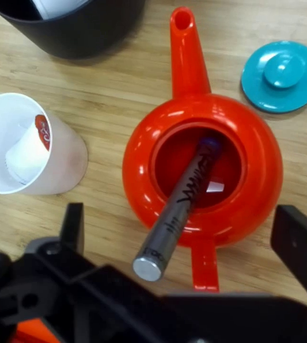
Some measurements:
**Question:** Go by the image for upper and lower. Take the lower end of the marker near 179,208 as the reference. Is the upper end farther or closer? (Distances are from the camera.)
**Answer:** Farther

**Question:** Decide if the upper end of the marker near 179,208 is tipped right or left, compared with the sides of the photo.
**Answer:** Right

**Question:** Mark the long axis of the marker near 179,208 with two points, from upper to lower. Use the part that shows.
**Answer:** 215,138 and 142,279

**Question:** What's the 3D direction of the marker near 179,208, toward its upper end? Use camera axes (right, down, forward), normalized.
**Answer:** x=0.35, y=-0.49, z=0.80

